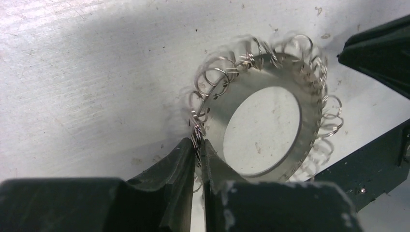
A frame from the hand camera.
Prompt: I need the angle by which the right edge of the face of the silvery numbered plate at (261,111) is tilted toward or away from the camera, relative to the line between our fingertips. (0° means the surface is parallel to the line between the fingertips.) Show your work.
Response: Normal (right, down, forward): [0.40, 0.33, -0.85]
Line between the fingertips: [1.00, 0.01, -0.01]
Result: Away by 24°

